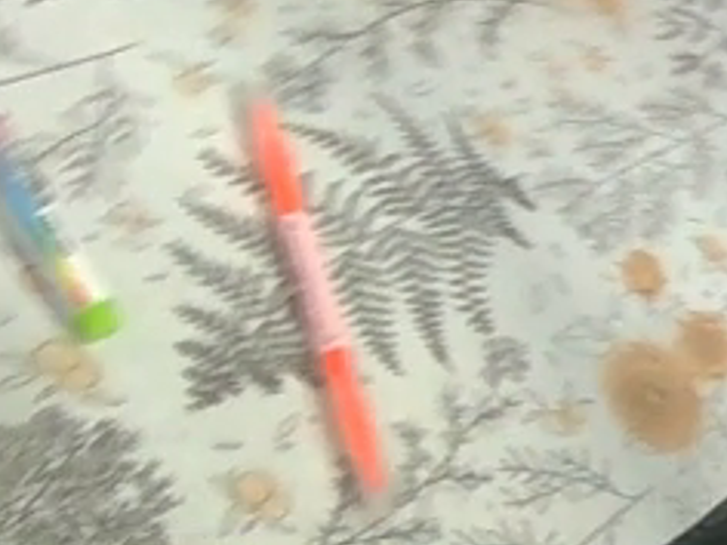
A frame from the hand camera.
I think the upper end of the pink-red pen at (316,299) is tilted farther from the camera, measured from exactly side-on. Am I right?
yes
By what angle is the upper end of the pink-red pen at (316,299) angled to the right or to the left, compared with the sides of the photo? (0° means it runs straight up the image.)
17 degrees to the left
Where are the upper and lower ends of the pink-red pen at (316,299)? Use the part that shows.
(256,99) and (376,495)
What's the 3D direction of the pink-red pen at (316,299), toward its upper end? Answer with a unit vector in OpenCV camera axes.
x=-0.26, y=-0.87, z=0.41
